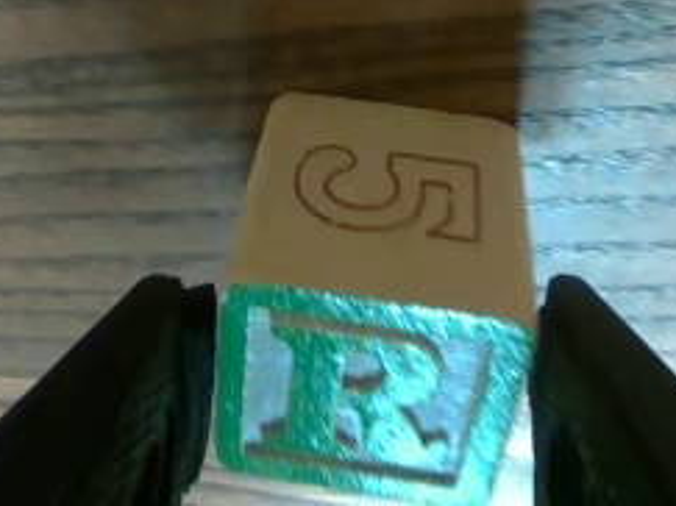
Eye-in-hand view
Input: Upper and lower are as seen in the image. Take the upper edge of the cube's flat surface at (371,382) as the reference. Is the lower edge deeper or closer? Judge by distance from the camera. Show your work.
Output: Normal (right, down, forward): x=-0.08, y=0.54, z=-0.84
Result: deeper
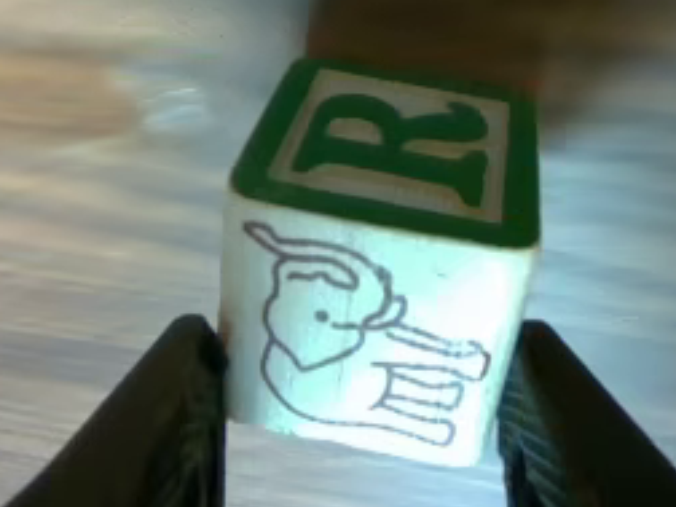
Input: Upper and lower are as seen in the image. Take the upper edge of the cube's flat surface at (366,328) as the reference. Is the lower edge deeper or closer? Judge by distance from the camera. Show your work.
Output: Normal (right, down, forward): x=-0.18, y=0.62, z=-0.77
Result: deeper
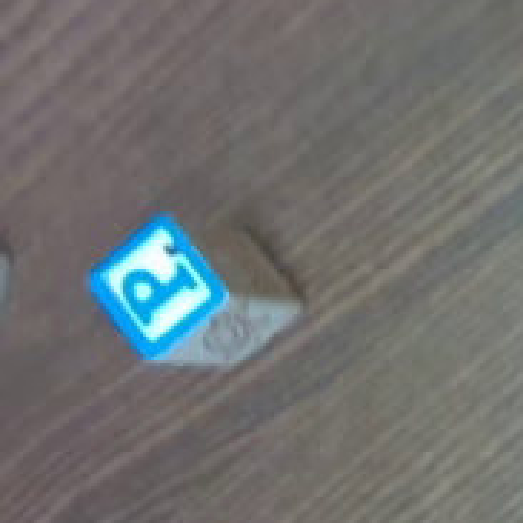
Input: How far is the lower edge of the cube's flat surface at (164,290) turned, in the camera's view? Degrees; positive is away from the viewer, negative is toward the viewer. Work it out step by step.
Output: Normal (right, down, forward): x=-0.59, y=-0.13, z=-0.79
Result: -7
